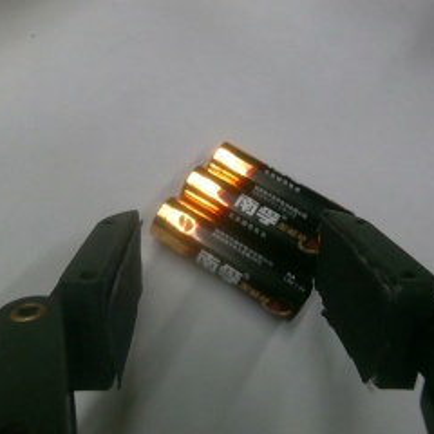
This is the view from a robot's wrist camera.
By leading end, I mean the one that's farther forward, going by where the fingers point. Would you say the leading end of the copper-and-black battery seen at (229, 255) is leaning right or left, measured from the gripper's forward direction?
Left.
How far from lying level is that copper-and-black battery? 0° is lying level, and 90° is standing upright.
2 deg.
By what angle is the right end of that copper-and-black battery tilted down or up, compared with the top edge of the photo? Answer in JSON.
{"direction": "down", "degrees": 33}
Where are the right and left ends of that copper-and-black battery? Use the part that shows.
(303, 303) and (159, 210)
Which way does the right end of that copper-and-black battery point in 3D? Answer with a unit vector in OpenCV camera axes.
x=0.83, y=0.52, z=-0.18
